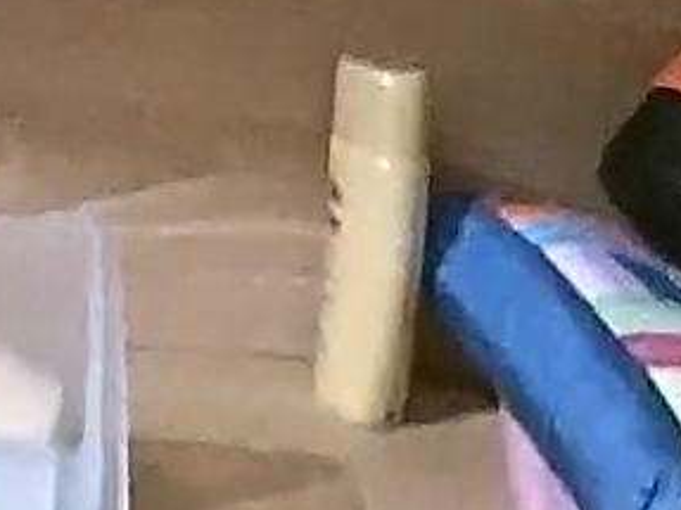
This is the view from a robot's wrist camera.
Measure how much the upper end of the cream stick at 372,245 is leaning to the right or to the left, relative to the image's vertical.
Right by 3°.
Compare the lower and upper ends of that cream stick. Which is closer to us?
Upper.
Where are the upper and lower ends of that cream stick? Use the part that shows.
379,61 and 357,430
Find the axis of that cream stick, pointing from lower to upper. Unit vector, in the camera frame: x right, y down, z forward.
[0.10, -0.96, -0.26]
